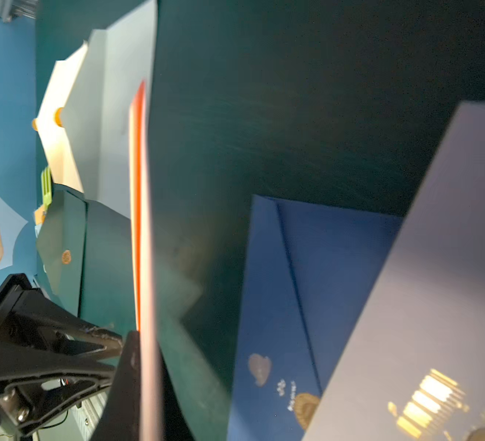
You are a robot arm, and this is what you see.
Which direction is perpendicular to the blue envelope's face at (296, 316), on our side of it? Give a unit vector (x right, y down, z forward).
x=-0.53, y=0.07, z=-0.84
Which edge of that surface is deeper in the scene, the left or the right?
Left.
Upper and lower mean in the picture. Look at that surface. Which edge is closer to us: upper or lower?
Upper.
